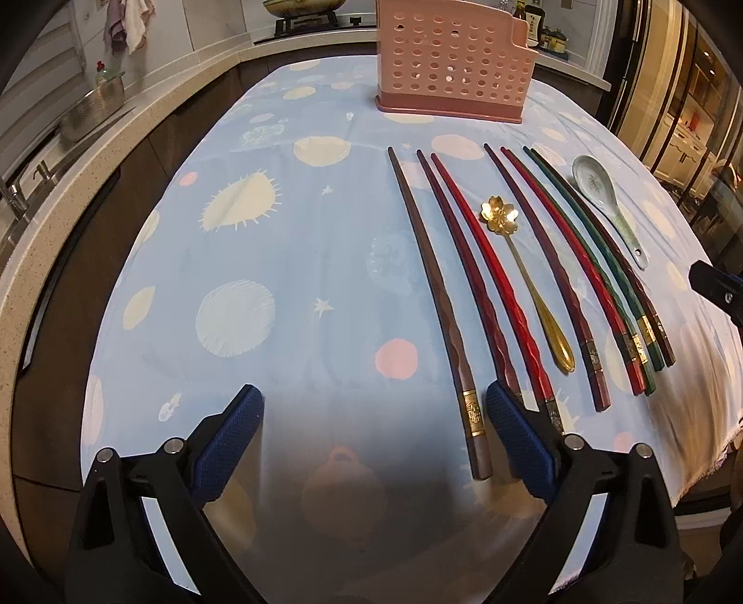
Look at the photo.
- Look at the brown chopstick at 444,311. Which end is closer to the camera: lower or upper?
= lower
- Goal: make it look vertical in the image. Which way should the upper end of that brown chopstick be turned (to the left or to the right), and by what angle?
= turn it 16° right
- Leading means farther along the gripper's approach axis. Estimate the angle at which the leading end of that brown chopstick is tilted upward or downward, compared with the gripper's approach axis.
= 44° up
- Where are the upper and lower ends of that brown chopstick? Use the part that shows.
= 388,147 and 484,479
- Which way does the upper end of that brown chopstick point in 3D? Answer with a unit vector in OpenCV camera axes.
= (-0.13, -0.85, 0.51)
